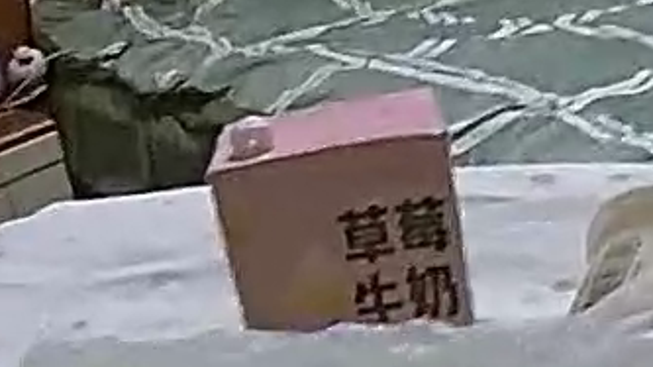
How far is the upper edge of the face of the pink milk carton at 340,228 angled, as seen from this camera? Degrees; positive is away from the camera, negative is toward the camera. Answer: -15
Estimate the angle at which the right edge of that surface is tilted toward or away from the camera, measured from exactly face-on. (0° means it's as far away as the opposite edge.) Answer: 3 degrees toward
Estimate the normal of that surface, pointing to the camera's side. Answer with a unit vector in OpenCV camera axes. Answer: (-0.06, 0.22, -0.97)
